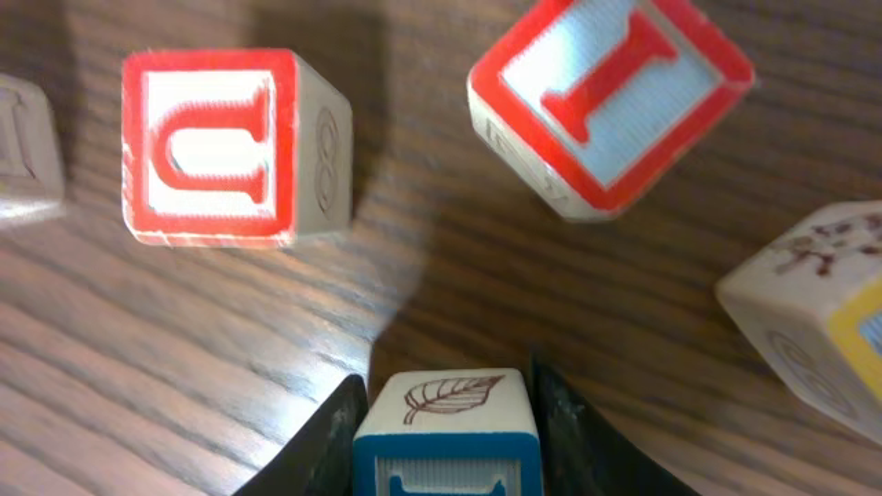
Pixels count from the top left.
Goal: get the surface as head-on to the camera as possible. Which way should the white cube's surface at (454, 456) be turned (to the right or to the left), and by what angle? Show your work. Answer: Normal (right, down, forward): x=-0.07, y=0.03, z=-1.00
Result: turn it 3° to the right
